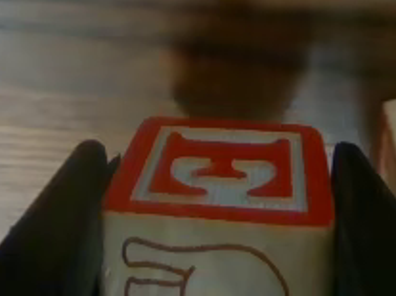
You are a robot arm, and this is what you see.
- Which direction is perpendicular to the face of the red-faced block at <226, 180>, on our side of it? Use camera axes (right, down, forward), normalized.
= x=0.02, y=-0.81, z=-0.59
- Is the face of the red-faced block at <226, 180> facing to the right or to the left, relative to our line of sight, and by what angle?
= 4 deg right
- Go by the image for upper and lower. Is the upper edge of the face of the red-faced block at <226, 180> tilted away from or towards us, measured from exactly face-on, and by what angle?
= 52 deg away
